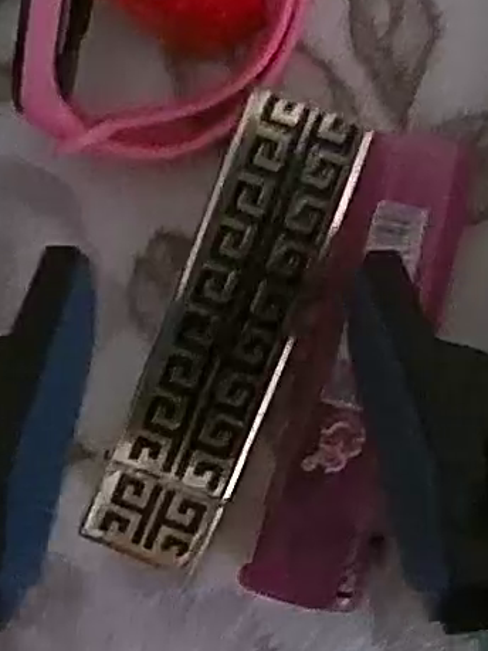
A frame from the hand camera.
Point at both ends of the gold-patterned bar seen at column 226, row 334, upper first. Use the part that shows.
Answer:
column 313, row 106 and column 133, row 558
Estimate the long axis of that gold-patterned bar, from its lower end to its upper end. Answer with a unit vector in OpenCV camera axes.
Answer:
(0.36, -0.92, -0.15)
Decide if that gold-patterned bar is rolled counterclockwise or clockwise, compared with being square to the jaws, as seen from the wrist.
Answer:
Clockwise
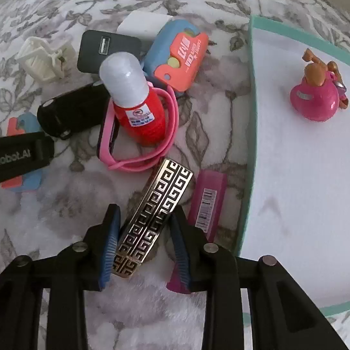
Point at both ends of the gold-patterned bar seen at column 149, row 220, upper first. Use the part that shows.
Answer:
column 178, row 163 and column 117, row 275
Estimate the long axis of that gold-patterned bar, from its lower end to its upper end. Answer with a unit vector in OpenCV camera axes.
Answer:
(0.44, -0.89, 0.11)
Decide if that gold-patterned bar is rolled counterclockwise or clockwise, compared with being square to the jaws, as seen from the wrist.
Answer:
Clockwise
